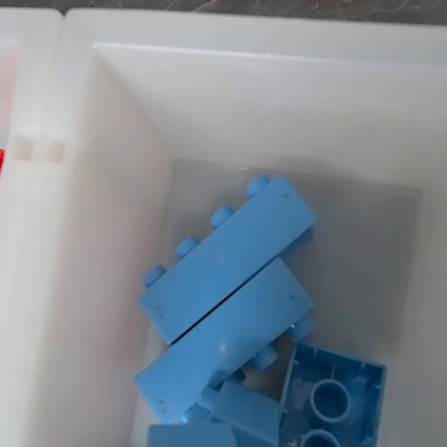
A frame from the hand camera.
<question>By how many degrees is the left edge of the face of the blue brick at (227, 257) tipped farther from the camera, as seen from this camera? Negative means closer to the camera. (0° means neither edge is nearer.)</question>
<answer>11</answer>
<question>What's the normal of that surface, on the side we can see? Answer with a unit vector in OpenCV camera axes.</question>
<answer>[-0.20, -0.19, -0.96]</answer>
